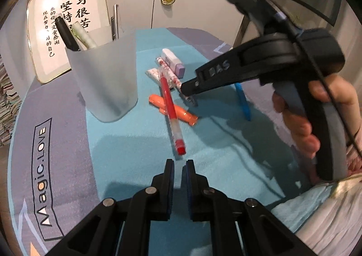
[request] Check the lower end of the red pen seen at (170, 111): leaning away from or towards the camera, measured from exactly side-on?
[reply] towards the camera
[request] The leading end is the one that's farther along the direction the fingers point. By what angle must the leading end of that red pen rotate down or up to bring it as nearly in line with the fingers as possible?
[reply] turn it 40° down
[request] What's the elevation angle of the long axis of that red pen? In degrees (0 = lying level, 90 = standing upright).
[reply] 2°
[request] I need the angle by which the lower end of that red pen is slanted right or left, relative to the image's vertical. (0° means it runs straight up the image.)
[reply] 14° right
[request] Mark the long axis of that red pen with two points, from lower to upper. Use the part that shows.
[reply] (182, 155) and (159, 67)
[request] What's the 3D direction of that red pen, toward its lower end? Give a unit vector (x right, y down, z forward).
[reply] [0.23, 0.80, -0.56]
